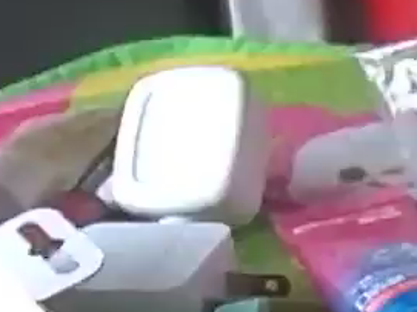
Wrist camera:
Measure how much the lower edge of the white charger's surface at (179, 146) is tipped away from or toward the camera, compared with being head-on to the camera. toward by 29°
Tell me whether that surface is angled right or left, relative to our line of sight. left
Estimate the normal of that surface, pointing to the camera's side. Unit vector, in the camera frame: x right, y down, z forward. [-0.34, -0.45, -0.83]
